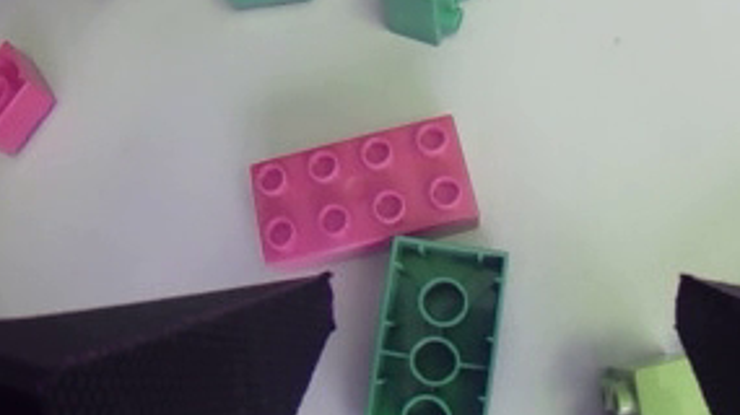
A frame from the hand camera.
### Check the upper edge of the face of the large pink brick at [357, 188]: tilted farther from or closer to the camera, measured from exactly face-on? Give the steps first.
Normal (right, down, forward): (-0.17, -0.26, -0.95)
Result: Farther.

